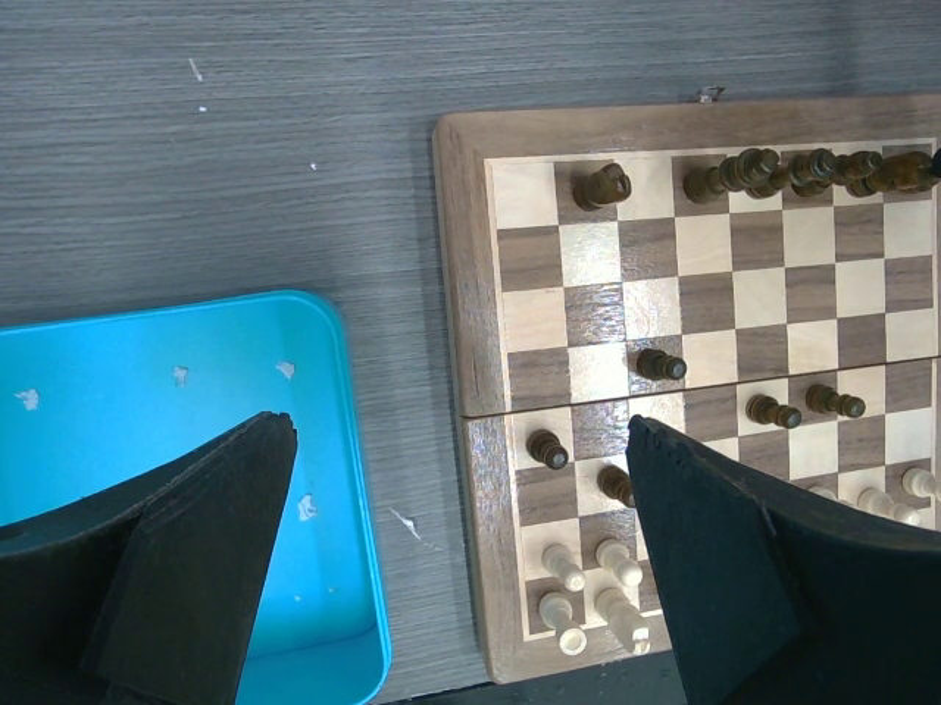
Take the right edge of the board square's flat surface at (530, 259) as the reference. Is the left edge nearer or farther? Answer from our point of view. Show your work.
Normal (right, down, forward): (0.18, 0.08, -0.98)
Result: nearer

